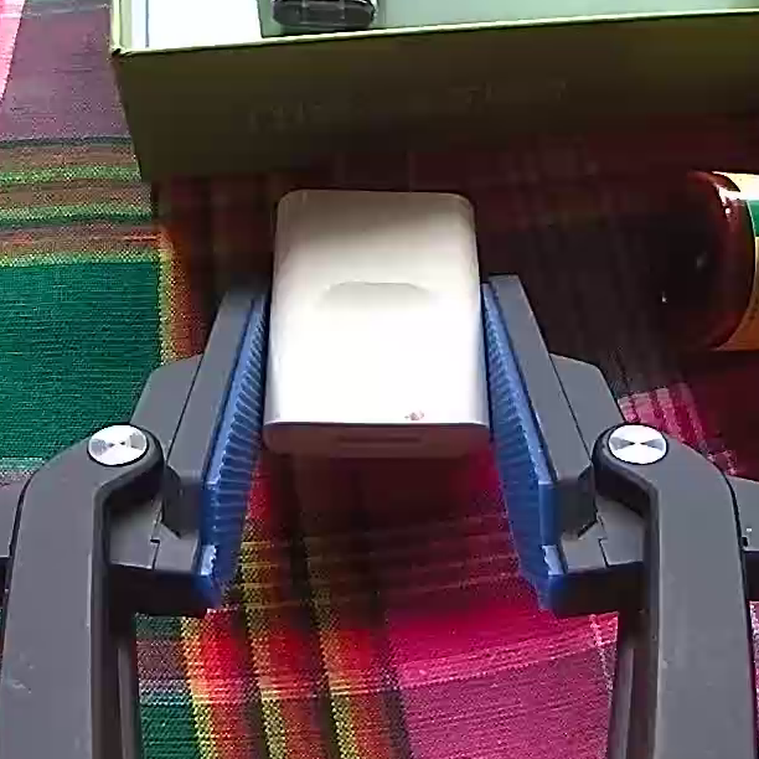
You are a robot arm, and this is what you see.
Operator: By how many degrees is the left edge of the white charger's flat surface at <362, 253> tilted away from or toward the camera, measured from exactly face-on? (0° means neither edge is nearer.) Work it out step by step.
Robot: Normal (right, down, forward): (0.03, -0.36, -0.93)
Result: 1 deg toward the camera
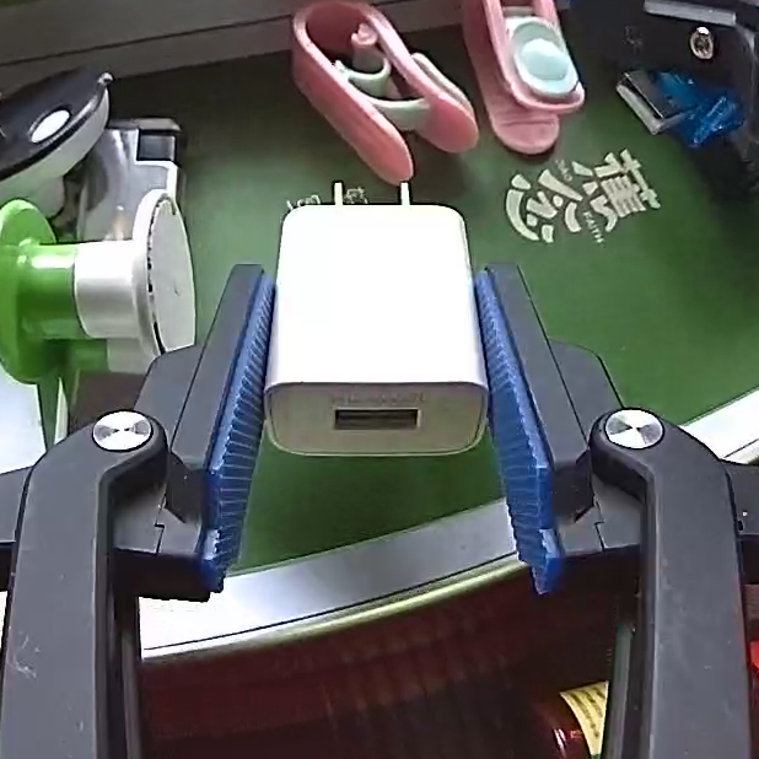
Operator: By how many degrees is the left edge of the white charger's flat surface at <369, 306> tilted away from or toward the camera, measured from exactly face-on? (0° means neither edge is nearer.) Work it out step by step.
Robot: Normal (right, down, forward): (0.02, -0.50, -0.87)
Result: 0 deg
